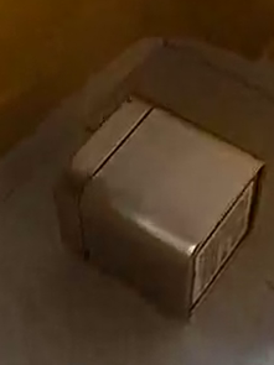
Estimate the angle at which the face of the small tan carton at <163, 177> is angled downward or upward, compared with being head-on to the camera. 33 degrees up
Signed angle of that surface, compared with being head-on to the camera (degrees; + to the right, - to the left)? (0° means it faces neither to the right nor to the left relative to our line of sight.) 0
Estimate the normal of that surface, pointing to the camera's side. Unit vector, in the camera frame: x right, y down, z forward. [-0.03, -0.53, -0.85]
